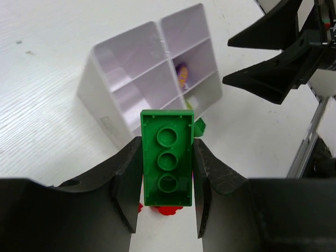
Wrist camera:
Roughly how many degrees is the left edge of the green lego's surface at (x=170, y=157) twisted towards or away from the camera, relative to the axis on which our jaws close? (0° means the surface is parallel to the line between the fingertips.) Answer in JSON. {"direction": "away", "degrees": 1}
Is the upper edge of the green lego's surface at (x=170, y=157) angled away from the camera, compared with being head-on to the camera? No
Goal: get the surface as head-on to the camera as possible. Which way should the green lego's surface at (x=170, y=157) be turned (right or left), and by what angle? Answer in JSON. {"turn": "right", "degrees": 3}
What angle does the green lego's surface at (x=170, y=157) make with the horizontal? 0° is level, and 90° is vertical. 41 degrees
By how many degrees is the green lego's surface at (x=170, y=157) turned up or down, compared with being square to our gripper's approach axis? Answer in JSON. {"direction": "up", "degrees": 38}
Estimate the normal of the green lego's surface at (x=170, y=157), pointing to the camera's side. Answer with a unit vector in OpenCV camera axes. (-0.06, 0.25, -0.97)
